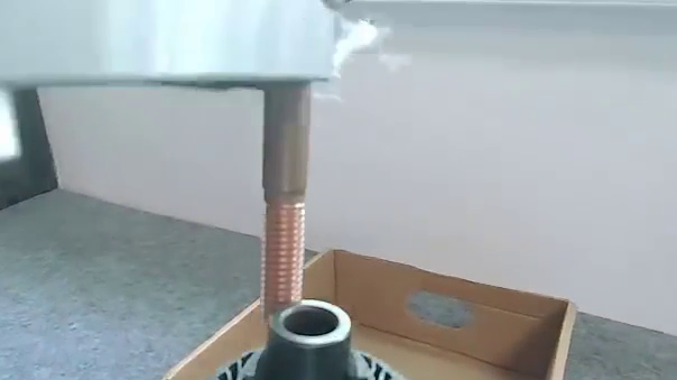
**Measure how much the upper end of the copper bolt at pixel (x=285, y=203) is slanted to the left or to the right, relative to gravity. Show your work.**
Ends: upper (x=288, y=82); lower (x=281, y=316)
Axis, lower to upper (right, down, forward): x=0.08, y=-0.96, z=-0.29
Up: x=-0.06, y=-0.94, z=-0.33
Result: right by 8 degrees

